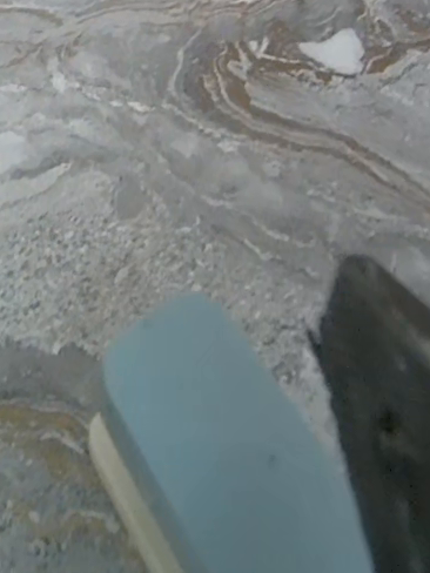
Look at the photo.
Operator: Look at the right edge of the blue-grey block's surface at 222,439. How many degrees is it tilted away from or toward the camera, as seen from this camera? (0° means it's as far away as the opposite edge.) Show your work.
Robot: Normal (right, down, forward): [0.07, -0.33, -0.94]
Result: 4° away
